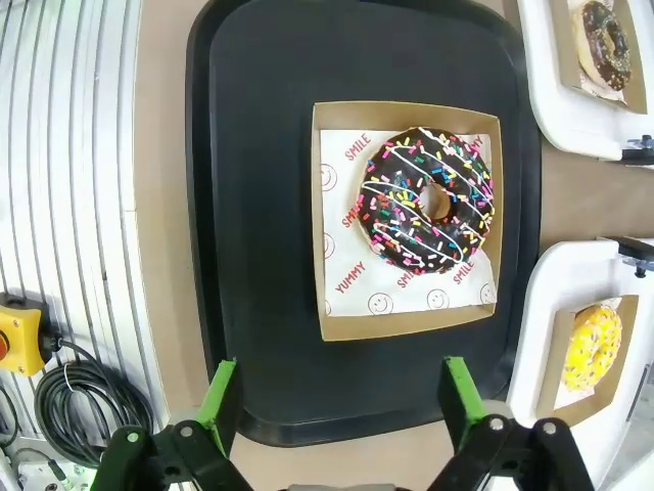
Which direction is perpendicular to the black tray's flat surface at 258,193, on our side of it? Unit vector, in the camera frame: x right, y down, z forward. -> x=0.20, y=0.16, z=-0.97
